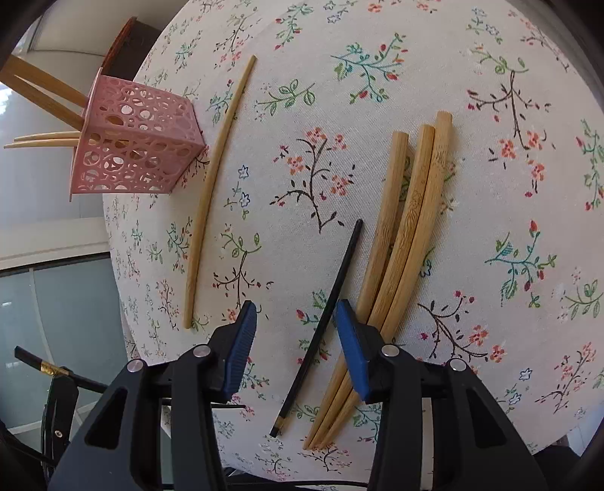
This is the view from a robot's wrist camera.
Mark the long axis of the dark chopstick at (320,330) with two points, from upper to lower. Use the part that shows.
(360,219) and (272,436)
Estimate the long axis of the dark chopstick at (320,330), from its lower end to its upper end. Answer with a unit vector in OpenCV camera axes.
[0.27, -0.93, -0.26]
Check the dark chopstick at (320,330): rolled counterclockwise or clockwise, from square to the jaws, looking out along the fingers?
Clockwise.
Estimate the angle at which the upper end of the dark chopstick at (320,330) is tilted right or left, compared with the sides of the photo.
Right by 22 deg.
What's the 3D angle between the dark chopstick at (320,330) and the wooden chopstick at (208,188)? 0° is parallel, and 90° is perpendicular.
3 deg.
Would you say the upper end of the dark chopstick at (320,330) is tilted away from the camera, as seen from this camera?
No.
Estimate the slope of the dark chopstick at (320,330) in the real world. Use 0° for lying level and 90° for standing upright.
0 deg.
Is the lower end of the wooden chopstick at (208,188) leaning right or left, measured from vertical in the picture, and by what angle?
Left by 14 deg.
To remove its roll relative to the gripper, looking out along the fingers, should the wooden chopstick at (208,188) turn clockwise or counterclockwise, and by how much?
Turn it counterclockwise by 18 deg.
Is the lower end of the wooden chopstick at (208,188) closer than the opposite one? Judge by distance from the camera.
No.
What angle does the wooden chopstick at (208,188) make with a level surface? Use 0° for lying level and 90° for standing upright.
0 deg.
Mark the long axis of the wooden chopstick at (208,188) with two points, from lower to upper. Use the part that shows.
(187,328) and (254,55)
